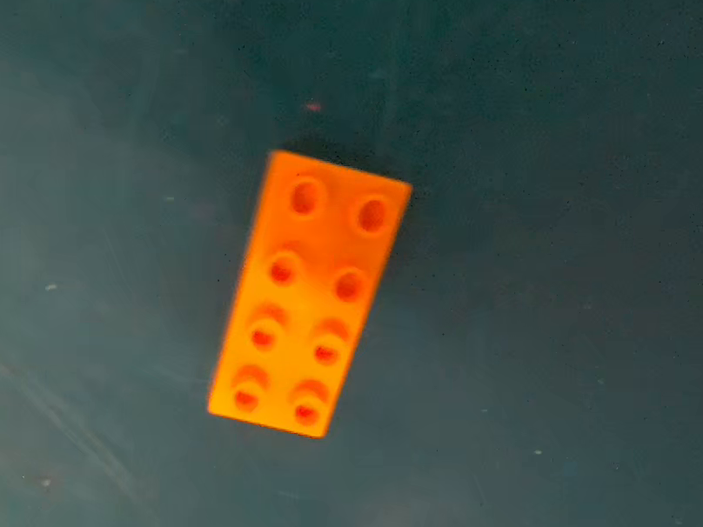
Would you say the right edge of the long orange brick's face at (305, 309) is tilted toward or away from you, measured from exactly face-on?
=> Away.
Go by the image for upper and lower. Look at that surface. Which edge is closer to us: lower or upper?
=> Upper.
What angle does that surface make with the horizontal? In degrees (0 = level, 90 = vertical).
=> 5°.
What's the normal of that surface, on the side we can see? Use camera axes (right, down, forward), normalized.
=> (0.24, 0.15, -0.96)
